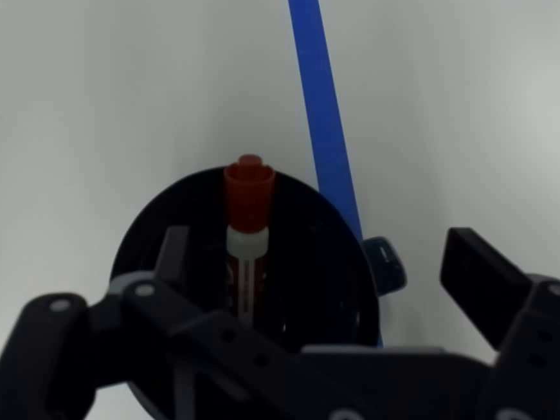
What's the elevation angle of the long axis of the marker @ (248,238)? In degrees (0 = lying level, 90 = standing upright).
47 degrees.
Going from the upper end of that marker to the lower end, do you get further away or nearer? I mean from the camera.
Further away.
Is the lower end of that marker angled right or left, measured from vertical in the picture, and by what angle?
2 degrees left.
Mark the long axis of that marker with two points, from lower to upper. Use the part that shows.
(244,325) and (251,154)
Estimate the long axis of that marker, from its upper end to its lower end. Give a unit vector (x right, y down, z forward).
(-0.07, 0.86, 0.51)
